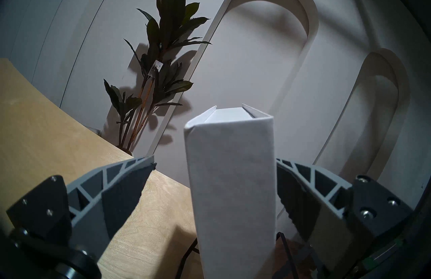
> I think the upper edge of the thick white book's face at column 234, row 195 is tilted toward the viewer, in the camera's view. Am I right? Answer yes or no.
yes
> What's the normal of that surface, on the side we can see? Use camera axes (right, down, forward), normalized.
x=-0.10, y=0.23, z=-0.97
